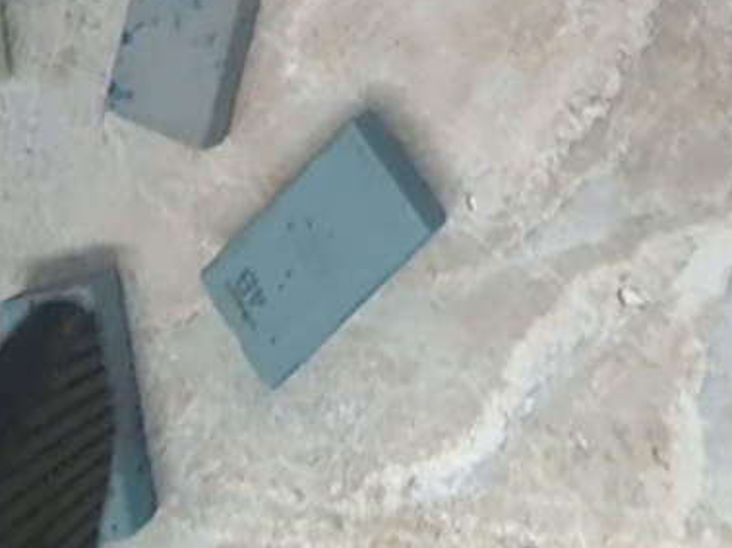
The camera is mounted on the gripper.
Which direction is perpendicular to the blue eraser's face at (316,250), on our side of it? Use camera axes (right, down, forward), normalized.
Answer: x=-0.42, y=0.27, z=-0.87
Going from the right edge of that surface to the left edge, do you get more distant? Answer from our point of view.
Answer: Yes.
